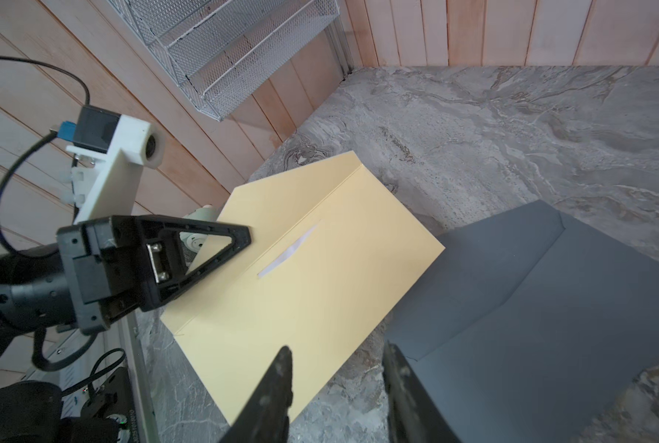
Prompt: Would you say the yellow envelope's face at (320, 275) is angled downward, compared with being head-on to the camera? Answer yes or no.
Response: no

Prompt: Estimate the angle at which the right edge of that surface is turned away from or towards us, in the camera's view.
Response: 8° towards

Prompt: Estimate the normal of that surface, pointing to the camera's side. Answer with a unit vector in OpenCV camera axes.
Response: x=-0.10, y=-0.33, z=-0.94

